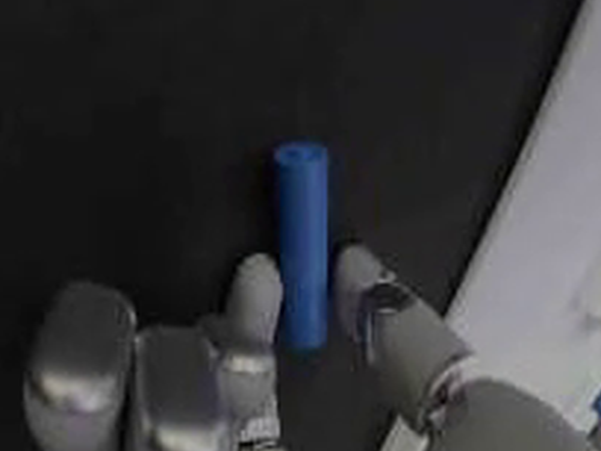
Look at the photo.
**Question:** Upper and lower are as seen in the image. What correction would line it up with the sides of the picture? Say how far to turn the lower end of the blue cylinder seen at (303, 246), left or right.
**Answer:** turn it left by 2 deg

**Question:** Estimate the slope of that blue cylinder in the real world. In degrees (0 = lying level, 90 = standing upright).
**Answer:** 5 deg

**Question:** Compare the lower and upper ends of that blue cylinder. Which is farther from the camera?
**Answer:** the lower end

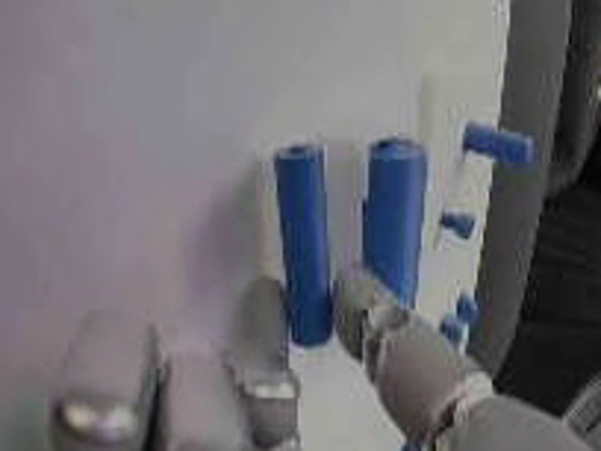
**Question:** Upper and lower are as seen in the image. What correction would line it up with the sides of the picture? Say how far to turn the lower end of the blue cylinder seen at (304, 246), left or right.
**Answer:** turn it left by 5 deg

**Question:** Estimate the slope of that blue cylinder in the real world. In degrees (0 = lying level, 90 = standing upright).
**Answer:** 2 deg

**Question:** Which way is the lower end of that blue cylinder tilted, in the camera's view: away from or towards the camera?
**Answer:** away from the camera

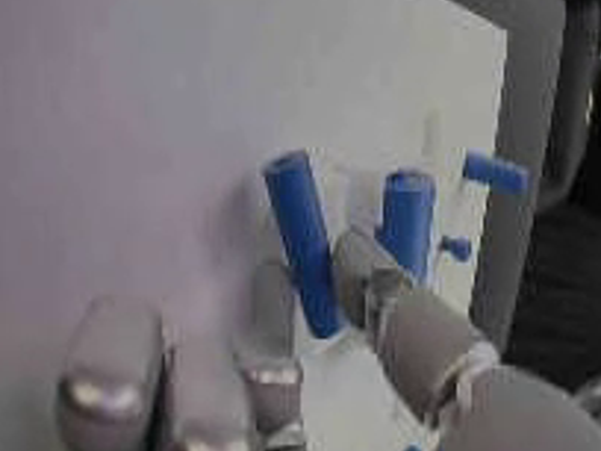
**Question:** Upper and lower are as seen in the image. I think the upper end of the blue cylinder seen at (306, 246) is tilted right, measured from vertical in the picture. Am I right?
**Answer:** no

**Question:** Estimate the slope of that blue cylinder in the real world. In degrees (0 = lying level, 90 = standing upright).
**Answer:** 3 deg

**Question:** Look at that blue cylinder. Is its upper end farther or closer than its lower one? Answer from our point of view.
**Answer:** closer

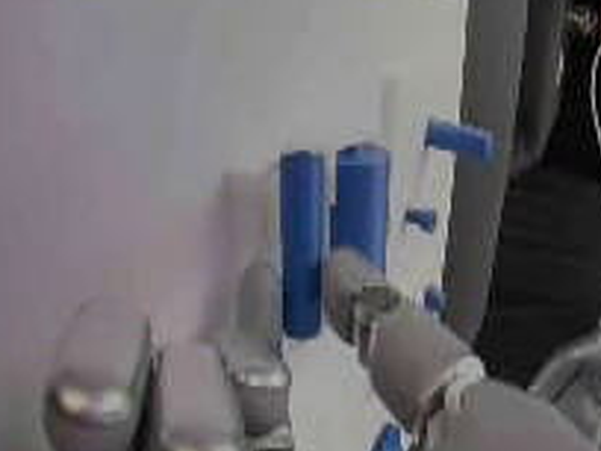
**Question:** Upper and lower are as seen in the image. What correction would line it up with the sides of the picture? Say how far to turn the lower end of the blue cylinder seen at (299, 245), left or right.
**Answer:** turn it right by 1 deg

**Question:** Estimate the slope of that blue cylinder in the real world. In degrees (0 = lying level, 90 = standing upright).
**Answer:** 4 deg

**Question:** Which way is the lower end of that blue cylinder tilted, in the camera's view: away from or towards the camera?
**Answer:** away from the camera

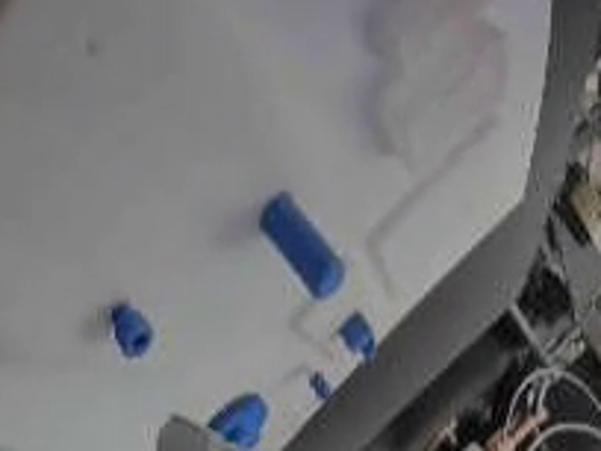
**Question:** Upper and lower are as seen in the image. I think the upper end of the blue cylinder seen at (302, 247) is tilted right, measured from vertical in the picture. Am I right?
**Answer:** no

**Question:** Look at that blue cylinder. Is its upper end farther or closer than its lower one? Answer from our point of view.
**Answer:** farther

